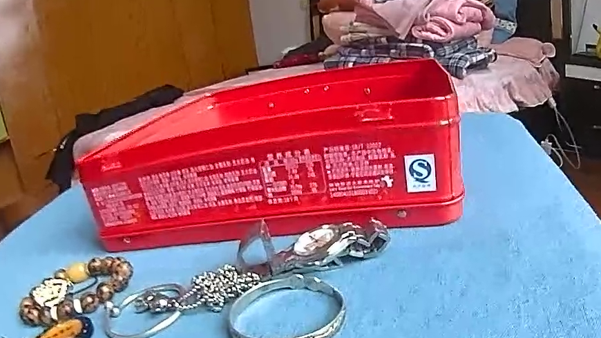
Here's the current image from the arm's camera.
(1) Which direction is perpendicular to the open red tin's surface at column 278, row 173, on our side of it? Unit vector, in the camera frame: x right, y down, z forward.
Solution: (-0.24, 0.32, -0.92)
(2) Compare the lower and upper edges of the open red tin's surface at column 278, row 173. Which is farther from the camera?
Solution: Lower.
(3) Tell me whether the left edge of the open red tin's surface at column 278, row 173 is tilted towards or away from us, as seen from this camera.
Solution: Away.
